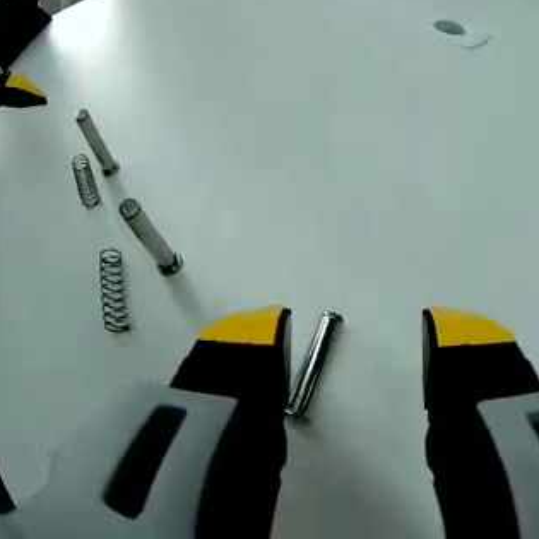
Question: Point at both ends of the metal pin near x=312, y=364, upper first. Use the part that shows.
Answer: x=332, y=310 and x=292, y=417

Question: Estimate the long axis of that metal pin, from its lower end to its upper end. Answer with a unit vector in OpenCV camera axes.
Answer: [0.41, -0.84, 0.35]

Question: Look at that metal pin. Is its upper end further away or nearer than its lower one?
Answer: Further away.

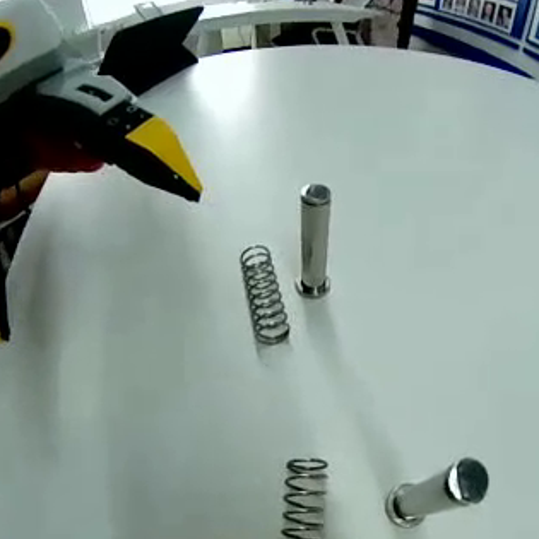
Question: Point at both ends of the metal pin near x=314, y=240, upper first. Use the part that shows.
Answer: x=315, y=184 and x=313, y=297

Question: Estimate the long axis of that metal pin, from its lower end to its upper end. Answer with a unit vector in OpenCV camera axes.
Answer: [-0.09, -0.67, -0.74]

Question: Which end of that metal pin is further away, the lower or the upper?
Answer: Lower.

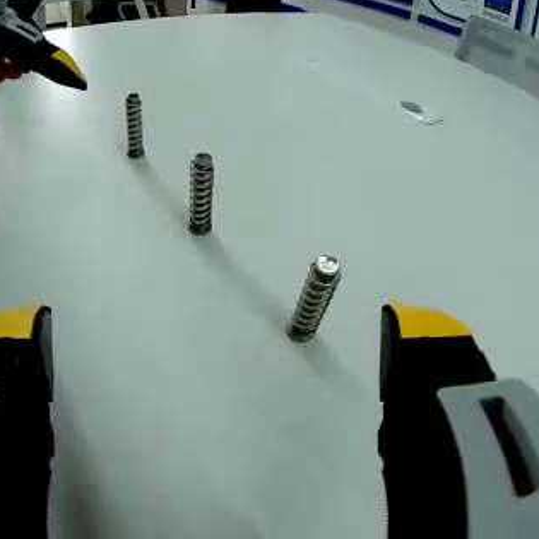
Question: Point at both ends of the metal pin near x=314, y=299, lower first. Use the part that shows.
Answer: x=296, y=341 and x=330, y=256

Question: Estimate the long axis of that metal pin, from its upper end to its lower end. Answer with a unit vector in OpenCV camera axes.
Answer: [-0.13, 0.64, 0.76]

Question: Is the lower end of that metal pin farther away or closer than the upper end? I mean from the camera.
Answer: Farther away.

